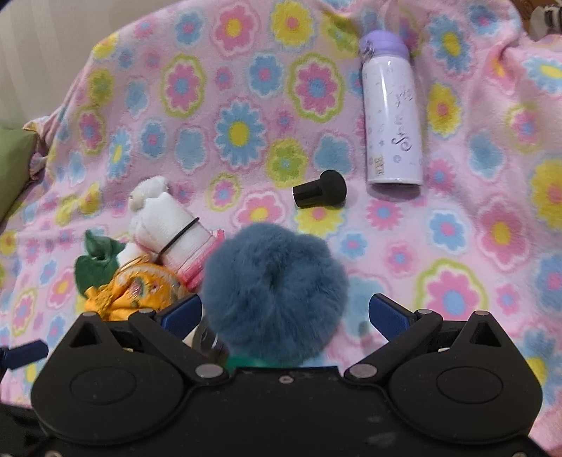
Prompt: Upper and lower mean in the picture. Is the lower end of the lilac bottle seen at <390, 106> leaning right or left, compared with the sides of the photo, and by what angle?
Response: 5° right

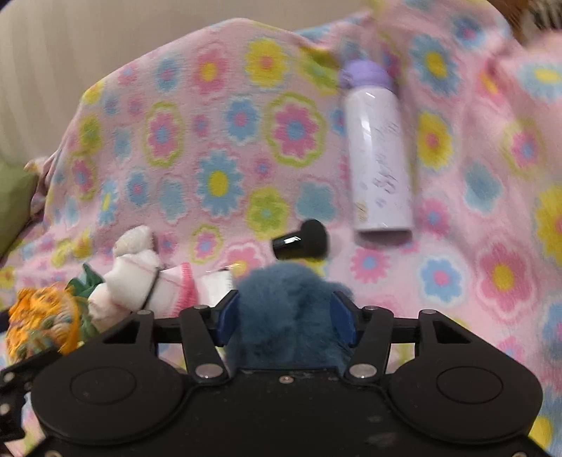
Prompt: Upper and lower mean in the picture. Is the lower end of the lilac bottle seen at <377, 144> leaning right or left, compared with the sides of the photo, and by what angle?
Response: 6° right

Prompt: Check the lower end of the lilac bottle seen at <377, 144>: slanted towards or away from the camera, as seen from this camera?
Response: Towards the camera

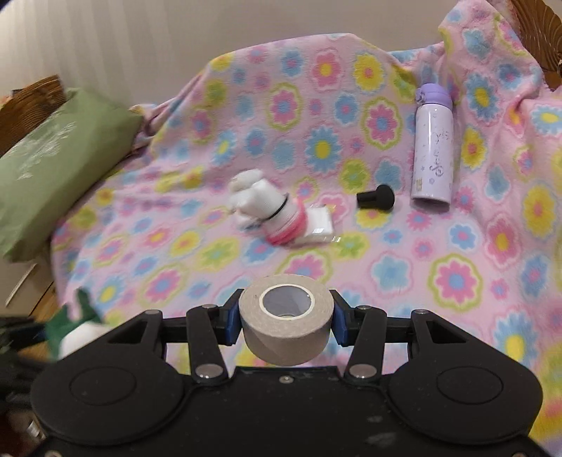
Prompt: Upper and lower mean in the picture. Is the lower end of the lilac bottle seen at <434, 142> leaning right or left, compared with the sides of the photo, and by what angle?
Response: 1° left

